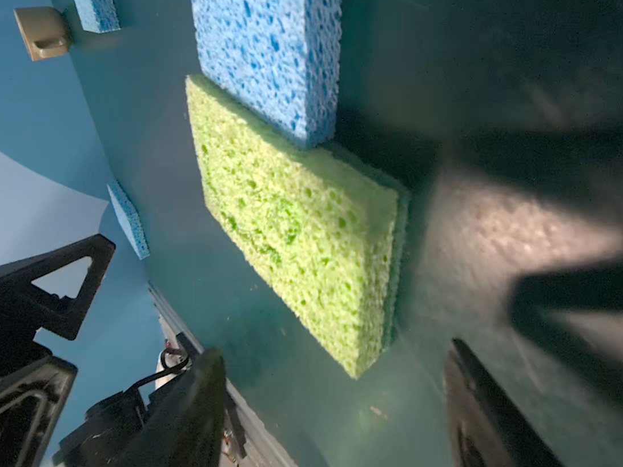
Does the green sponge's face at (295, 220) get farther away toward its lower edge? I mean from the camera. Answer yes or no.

yes

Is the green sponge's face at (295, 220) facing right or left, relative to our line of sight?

left

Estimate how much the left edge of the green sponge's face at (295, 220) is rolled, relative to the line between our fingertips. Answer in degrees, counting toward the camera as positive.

-49

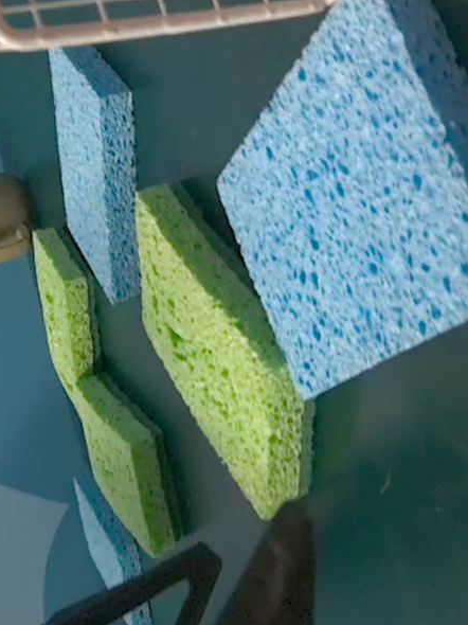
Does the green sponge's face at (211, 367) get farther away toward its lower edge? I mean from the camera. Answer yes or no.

yes

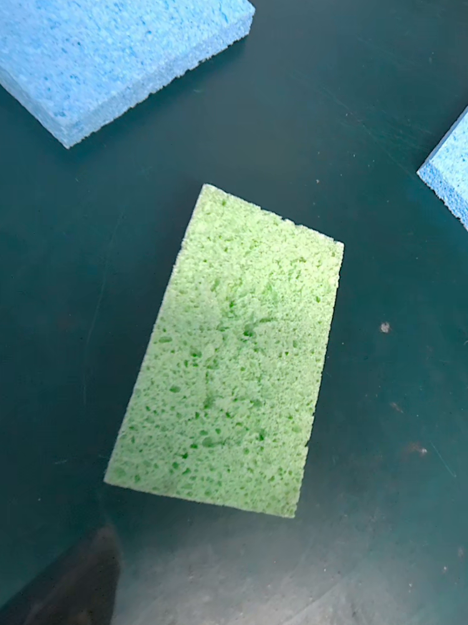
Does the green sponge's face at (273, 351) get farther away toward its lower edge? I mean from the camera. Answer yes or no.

no

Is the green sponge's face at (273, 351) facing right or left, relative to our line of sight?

right

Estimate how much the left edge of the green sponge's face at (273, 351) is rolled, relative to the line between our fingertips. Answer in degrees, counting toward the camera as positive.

25

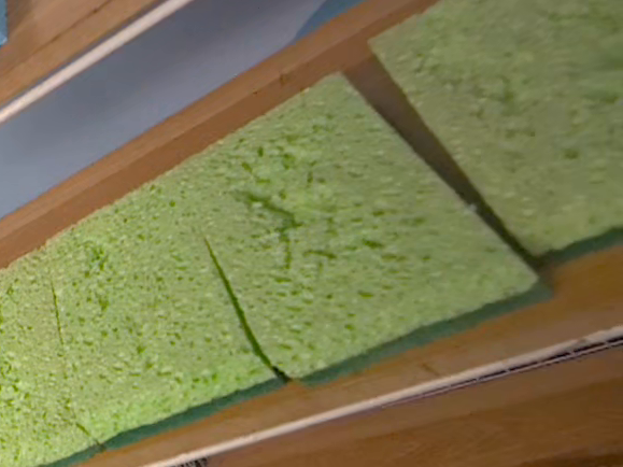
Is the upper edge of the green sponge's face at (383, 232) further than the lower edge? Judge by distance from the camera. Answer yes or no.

yes

